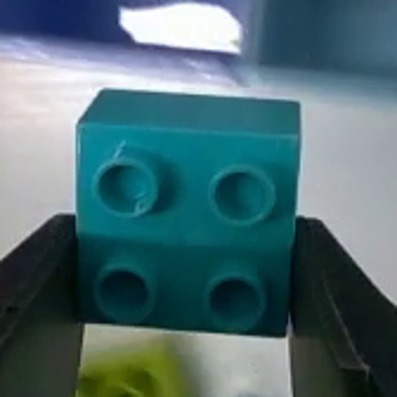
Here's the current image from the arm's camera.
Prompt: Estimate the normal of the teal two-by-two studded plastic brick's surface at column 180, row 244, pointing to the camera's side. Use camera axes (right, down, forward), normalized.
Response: [-0.12, 0.29, -0.95]

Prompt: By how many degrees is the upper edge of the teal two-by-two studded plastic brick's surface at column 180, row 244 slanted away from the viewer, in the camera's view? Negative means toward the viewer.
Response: -20

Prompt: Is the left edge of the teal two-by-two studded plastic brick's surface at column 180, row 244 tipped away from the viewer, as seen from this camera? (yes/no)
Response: Yes.

